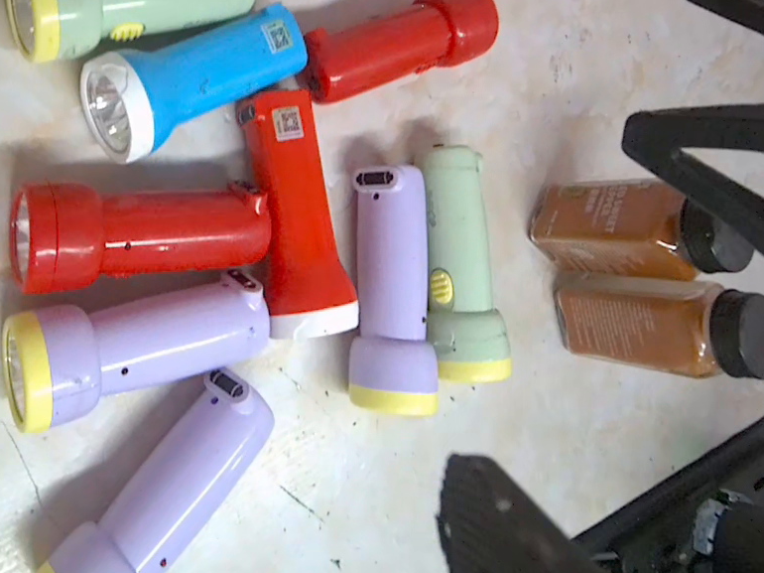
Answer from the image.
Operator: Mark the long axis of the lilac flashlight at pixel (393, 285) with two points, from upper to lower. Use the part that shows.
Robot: (393, 165) and (393, 414)
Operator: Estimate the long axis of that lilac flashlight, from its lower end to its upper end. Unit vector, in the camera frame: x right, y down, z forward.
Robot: x=0.03, y=-1.00, z=0.07
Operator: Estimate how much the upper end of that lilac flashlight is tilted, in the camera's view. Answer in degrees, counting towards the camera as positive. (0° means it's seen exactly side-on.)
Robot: -4
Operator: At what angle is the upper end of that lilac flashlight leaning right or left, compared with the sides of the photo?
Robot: 0°
